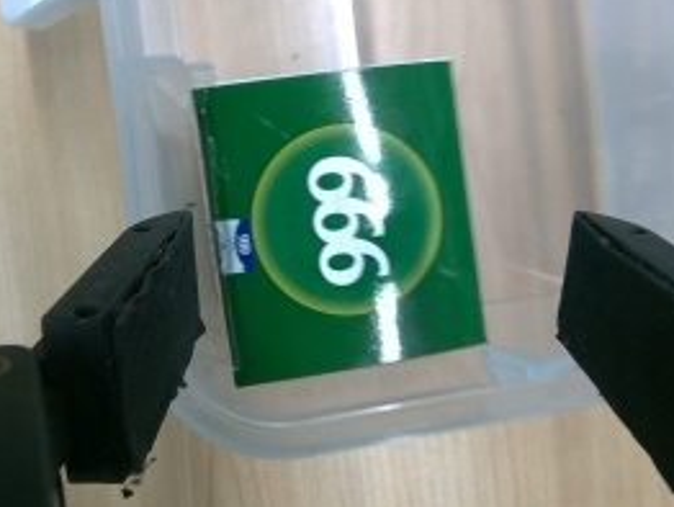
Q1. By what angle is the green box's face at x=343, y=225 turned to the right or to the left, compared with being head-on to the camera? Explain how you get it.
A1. Normal (right, down, forward): x=0.12, y=0.09, z=-0.99
Result: to the right by 7°

